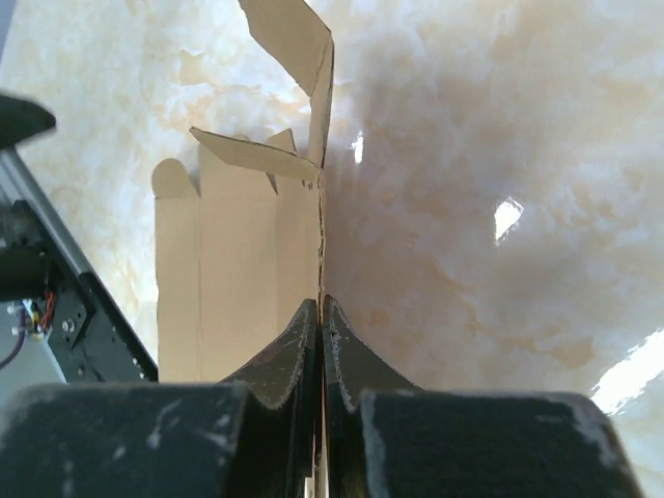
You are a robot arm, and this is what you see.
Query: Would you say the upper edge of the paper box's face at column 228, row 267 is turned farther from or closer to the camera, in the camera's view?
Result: closer
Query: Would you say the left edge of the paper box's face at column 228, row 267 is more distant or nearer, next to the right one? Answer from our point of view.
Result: more distant
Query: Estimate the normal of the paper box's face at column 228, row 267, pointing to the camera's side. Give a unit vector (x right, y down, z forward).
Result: (-0.48, 0.08, -0.87)
